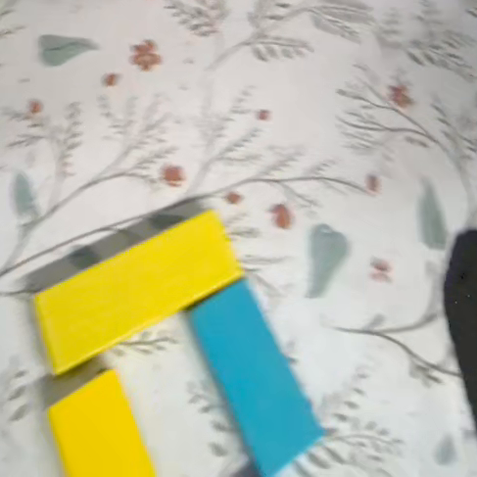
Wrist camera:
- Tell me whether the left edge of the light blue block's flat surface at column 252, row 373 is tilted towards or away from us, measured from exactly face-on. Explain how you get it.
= Normal (right, down, forward): (0.23, -0.21, -0.95)
Result: Towards us
